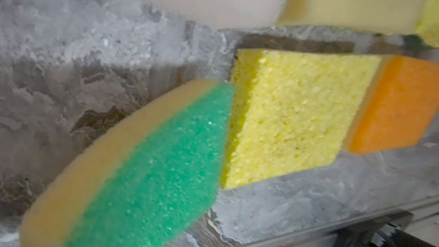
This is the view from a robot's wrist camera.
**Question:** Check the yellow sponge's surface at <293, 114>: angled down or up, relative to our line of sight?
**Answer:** down

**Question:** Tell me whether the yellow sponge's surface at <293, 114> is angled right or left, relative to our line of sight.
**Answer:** right

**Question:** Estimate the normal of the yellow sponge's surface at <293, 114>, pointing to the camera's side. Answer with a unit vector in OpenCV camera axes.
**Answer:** [0.72, 0.32, -0.61]

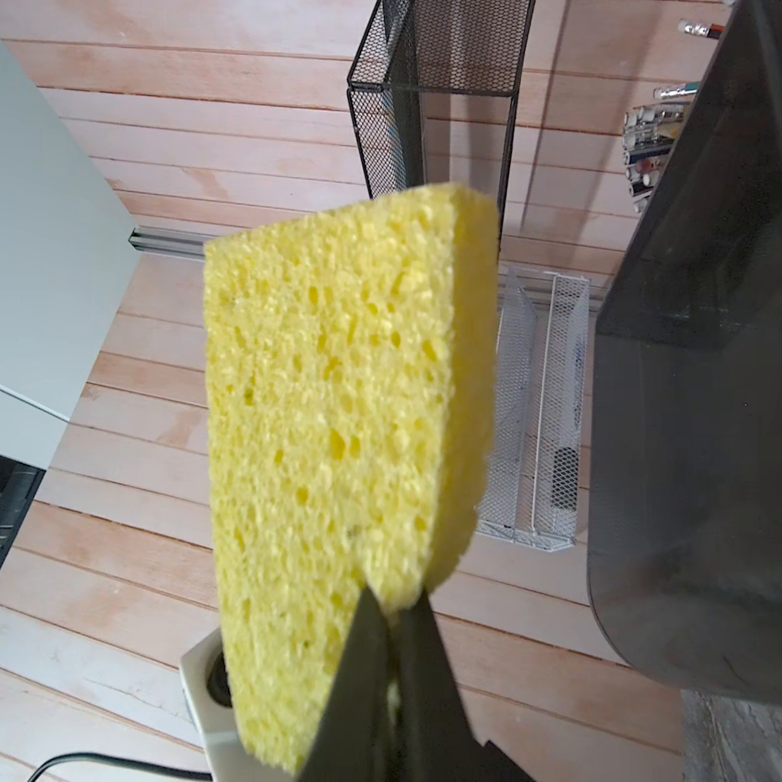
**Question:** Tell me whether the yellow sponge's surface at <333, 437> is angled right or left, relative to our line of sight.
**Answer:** left

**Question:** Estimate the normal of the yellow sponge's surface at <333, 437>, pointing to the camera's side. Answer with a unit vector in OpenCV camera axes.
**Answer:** [-0.67, -0.01, -0.74]

